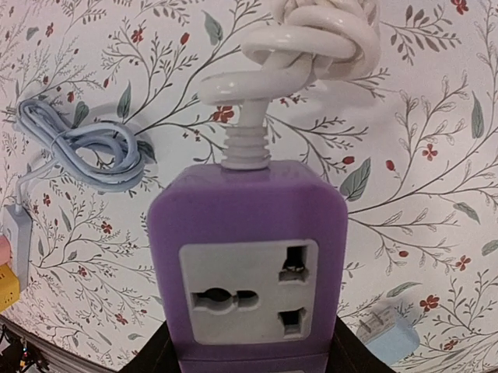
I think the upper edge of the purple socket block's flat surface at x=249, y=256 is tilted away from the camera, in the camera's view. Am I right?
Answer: nope
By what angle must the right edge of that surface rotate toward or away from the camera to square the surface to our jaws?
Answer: turn it 1 degree toward the camera
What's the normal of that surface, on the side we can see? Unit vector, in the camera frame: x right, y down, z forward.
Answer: x=0.01, y=0.21, z=-0.98
